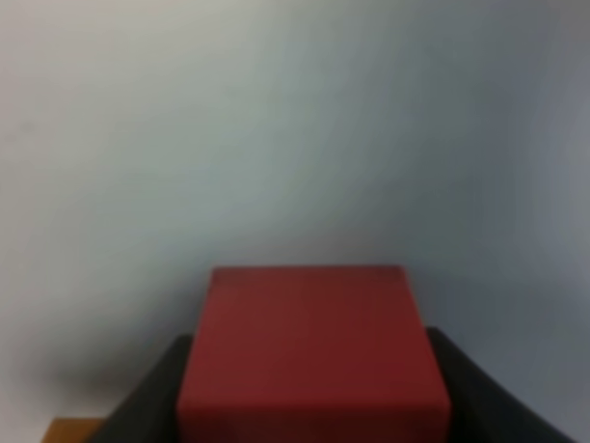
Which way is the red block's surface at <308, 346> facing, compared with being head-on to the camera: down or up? Up.
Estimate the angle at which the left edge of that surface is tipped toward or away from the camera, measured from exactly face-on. 2° toward the camera.
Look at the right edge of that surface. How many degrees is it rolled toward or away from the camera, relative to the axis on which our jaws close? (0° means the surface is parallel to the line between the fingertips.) 0°.
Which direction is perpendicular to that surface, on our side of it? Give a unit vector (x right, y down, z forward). x=0.01, y=-0.84, z=-0.54
